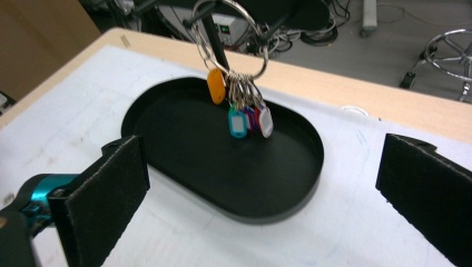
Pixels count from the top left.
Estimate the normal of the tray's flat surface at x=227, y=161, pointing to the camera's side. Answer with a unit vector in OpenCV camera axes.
[-0.20, -0.56, -0.80]
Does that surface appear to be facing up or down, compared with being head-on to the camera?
up
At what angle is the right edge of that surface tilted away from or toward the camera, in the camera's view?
toward by 15°
